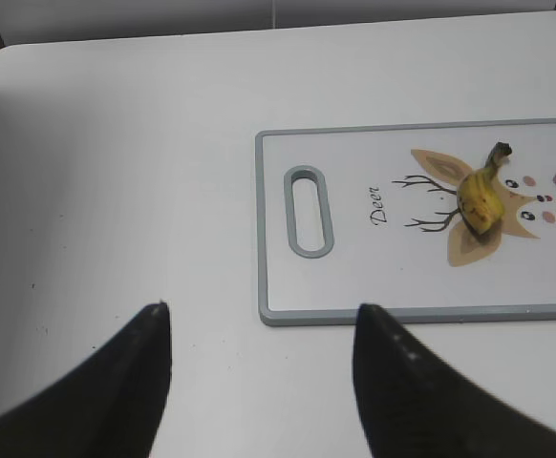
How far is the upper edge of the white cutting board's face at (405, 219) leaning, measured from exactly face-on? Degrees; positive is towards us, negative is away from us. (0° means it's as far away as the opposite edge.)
-39

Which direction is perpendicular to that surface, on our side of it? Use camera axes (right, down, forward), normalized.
x=-0.01, y=-0.60, z=-0.80

